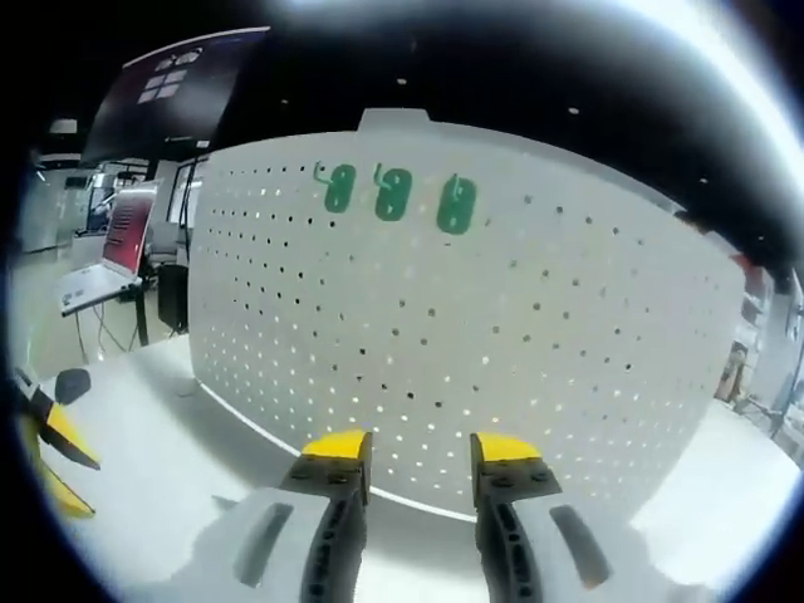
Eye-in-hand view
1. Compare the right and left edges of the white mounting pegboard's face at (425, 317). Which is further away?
Left.
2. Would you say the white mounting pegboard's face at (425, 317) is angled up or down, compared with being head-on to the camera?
Down.
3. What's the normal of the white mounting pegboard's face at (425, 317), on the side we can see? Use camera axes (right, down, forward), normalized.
[-0.30, 0.13, -0.95]
